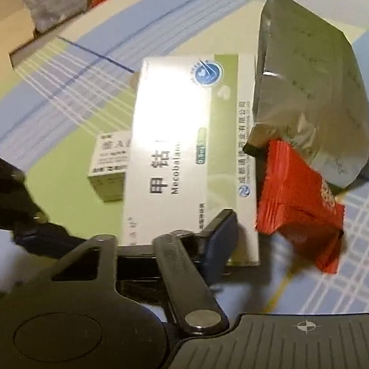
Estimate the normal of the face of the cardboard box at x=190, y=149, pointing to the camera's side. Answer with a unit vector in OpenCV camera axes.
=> (-0.22, -0.24, -0.94)
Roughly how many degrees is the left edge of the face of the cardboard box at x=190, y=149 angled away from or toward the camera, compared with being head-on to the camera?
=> 12 degrees away
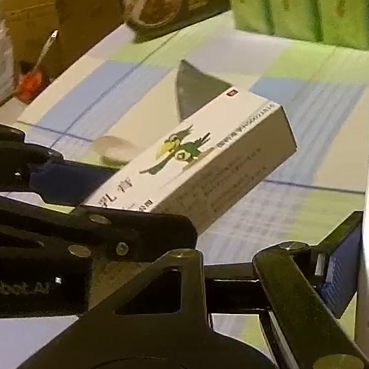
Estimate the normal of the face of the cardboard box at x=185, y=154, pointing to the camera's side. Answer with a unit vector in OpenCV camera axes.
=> (-0.40, -0.67, -0.62)
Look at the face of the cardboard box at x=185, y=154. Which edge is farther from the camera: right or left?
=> left
